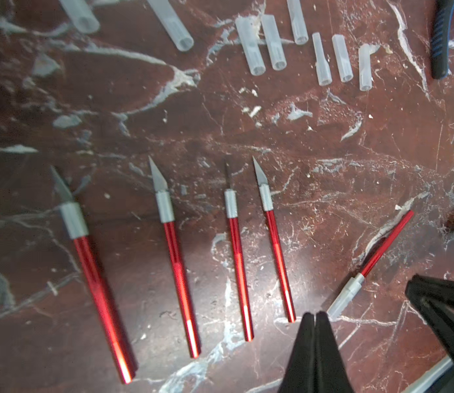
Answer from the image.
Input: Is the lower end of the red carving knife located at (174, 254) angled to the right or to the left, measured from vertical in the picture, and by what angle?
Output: right by 12°
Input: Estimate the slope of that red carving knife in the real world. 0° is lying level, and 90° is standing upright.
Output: 1°
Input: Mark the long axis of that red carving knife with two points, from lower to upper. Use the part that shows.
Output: (196, 357) and (154, 156)
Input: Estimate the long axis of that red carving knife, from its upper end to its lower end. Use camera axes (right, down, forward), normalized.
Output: [0.19, 0.98, -0.01]
